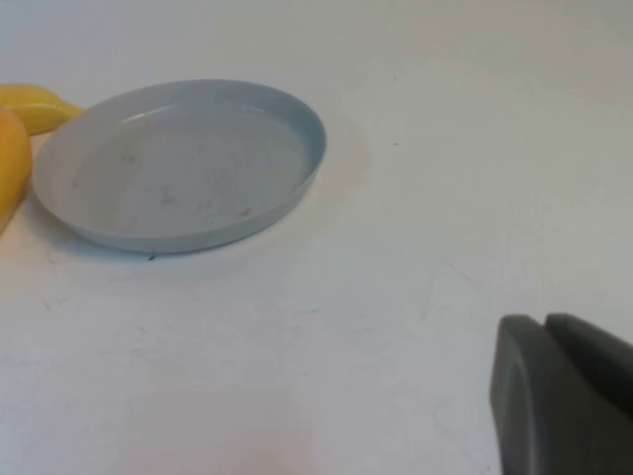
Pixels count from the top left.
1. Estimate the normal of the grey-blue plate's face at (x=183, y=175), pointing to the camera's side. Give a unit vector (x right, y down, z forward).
x=-0.02, y=-0.75, z=-0.66
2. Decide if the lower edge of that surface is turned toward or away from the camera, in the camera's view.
Toward the camera.
